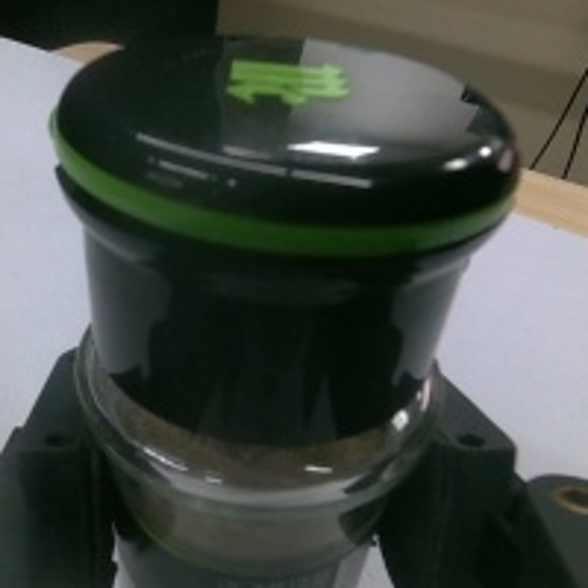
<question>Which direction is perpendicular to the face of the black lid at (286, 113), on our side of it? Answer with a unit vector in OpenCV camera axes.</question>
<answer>[0.11, -0.82, -0.57]</answer>
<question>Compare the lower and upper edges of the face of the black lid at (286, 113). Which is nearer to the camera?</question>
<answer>Lower</answer>
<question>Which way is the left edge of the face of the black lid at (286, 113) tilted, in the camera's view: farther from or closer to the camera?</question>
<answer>Closer</answer>
